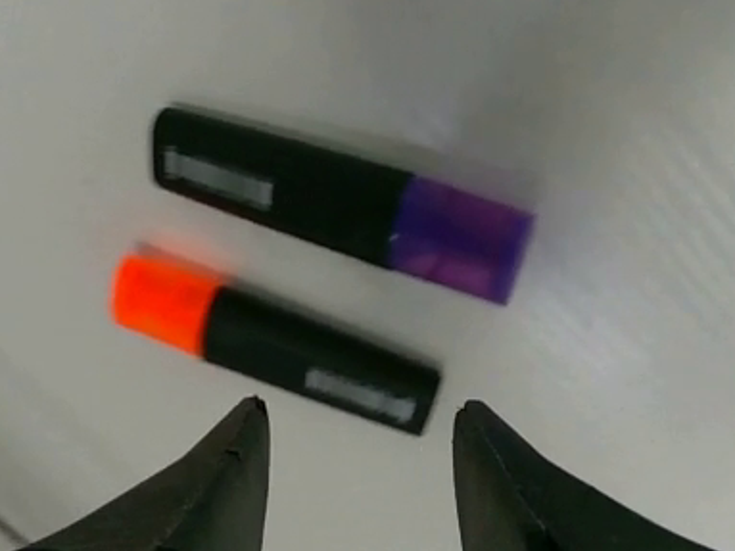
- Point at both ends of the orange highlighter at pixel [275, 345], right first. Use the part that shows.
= [432, 408] and [113, 278]
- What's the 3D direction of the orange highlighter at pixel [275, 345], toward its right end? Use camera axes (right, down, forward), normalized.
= [0.92, 0.35, -0.16]
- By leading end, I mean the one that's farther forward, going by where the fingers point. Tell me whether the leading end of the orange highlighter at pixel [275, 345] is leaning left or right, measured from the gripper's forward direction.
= Left.
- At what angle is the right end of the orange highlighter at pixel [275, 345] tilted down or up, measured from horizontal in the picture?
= Down by 22 deg.
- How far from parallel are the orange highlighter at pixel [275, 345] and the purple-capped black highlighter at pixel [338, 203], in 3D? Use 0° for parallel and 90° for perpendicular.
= 6 deg.
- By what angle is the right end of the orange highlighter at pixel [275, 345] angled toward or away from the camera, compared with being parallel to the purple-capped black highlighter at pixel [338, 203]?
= Away from the camera by 6 deg.
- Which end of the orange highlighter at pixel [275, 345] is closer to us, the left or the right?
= The right end.
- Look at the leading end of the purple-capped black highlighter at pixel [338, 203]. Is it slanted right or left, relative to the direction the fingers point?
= Left.
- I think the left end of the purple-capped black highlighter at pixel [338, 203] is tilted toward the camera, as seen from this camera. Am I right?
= No.
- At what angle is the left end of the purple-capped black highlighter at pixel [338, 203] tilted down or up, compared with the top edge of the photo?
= Up by 18 deg.
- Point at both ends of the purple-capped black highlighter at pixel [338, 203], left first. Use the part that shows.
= [149, 142] and [520, 263]
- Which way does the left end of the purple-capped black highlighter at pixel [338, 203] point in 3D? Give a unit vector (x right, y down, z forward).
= [-0.91, -0.32, 0.25]
